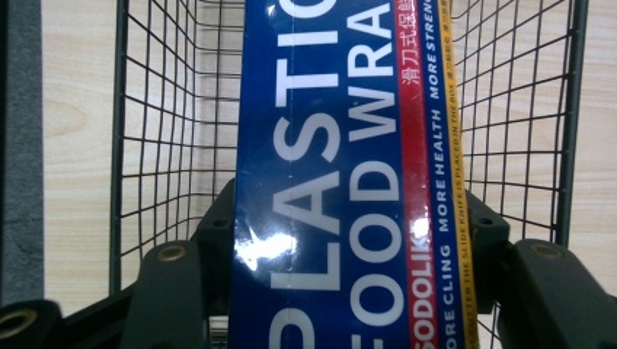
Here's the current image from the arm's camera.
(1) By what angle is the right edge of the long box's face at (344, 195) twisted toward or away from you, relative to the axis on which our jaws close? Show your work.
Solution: Normal (right, down, forward): [-0.08, -0.15, -0.98]
Line between the fingertips: [1.00, 0.00, 0.00]
Result: toward by 5 deg
